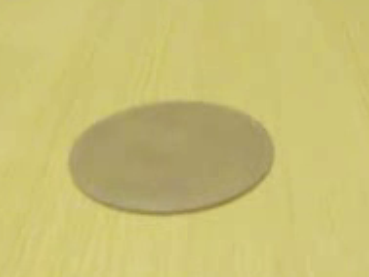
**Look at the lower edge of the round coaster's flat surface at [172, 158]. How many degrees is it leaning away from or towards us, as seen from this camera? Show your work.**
Normal (right, down, forward): (-0.06, -0.84, -0.55)
Result: Towards by 55°.

